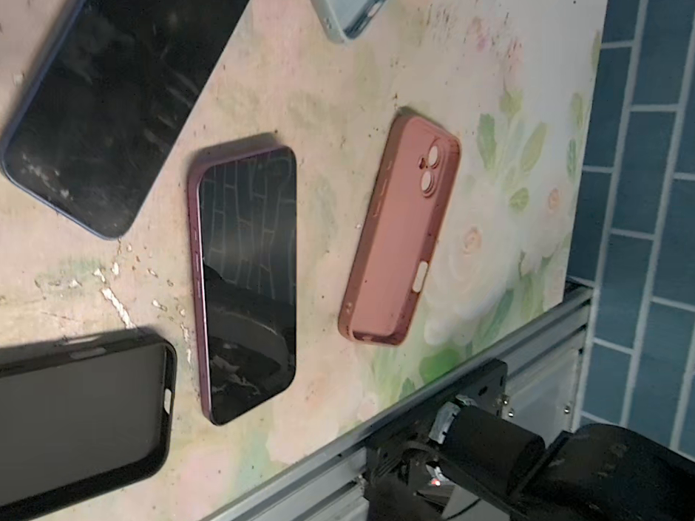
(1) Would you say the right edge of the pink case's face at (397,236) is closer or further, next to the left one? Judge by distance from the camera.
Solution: Further.
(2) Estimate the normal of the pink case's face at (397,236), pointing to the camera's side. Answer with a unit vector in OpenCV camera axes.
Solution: (0.81, 0.24, -0.53)
